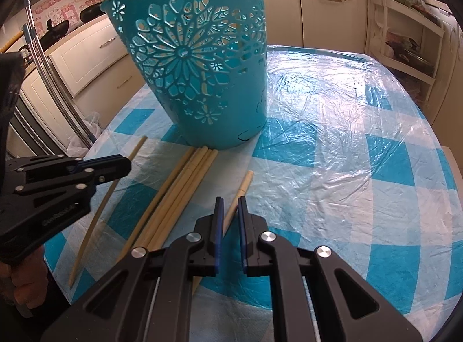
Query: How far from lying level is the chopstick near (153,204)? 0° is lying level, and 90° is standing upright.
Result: 1°
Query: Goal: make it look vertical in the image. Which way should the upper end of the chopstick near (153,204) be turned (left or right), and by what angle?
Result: turn it 33° left
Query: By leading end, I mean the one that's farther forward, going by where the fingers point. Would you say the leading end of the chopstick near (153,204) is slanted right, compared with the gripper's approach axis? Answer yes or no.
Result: yes
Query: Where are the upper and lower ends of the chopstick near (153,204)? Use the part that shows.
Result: (193,147) and (118,262)
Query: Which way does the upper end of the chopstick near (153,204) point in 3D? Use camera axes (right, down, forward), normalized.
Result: [0.43, -0.78, 0.46]
